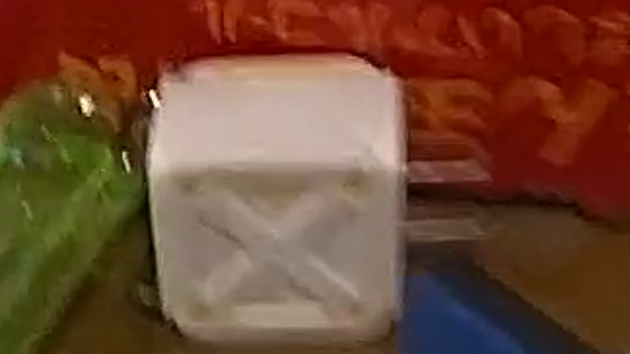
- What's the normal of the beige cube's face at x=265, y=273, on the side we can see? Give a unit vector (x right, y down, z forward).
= (-0.04, 0.54, -0.84)
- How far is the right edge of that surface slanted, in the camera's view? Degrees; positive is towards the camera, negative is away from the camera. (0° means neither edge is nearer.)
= 5
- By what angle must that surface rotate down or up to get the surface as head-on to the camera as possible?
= turn it up by 37°
